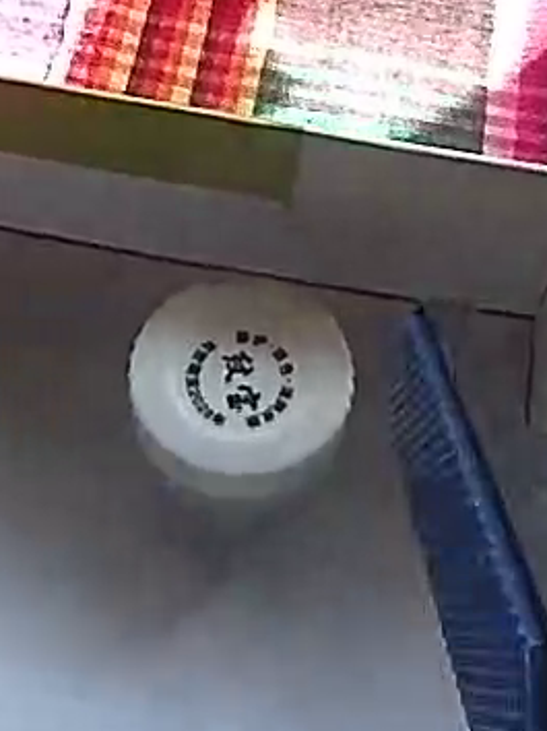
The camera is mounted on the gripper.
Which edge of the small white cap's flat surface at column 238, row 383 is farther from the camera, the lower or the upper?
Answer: the upper edge
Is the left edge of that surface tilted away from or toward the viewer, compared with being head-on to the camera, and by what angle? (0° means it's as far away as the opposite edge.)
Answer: toward the viewer by 2°
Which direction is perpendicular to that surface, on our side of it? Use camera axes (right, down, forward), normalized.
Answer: x=0.06, y=-0.41, z=-0.91
